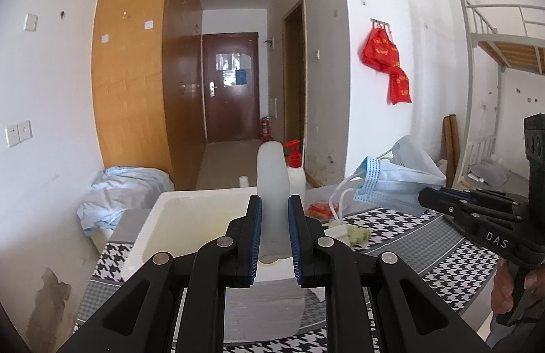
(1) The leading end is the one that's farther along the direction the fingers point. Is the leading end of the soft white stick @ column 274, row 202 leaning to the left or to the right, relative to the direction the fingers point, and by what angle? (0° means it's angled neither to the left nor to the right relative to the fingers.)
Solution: 3 deg left
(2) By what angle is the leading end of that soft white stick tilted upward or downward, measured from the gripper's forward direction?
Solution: 36 deg up
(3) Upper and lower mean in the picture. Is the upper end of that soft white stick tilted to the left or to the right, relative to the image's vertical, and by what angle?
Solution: 3 deg left
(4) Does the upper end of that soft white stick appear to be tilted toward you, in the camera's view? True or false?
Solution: false
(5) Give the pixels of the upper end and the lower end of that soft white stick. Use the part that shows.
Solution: column 271, row 140 and column 278, row 263
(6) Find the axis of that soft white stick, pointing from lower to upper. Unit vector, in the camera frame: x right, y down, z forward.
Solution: x=-0.04, y=-0.86, z=0.51
